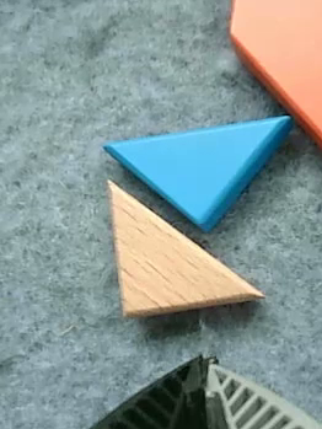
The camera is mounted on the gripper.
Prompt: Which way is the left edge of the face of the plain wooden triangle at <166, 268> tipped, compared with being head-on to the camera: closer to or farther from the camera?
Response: farther from the camera

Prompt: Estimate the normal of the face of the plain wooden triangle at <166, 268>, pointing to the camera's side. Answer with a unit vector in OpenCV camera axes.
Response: (-0.27, -0.22, -0.94)

